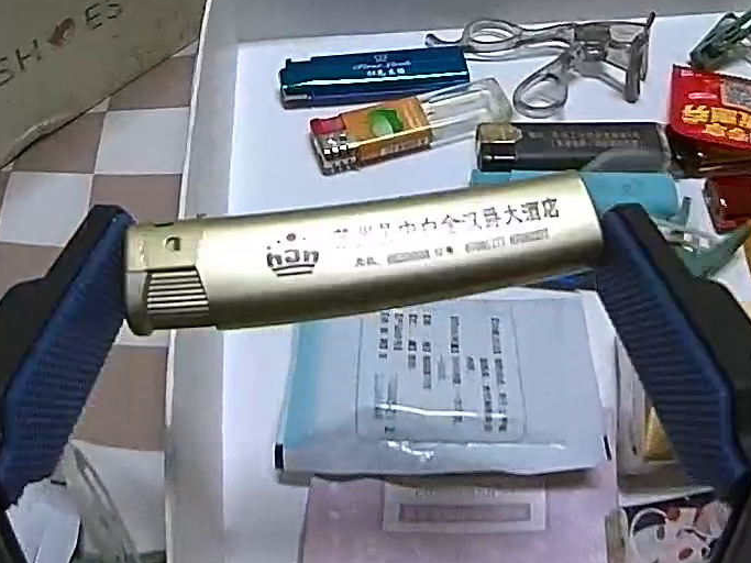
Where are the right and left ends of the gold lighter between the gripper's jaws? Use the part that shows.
599,216 and 122,285
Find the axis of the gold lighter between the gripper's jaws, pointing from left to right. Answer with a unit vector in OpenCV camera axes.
x=0.98, y=-0.15, z=0.09
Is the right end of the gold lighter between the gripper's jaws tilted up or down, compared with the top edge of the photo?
up
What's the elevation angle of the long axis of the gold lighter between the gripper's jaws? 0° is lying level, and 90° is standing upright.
0°
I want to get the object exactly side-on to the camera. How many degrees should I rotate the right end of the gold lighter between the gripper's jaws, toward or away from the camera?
turn it toward the camera by 5°
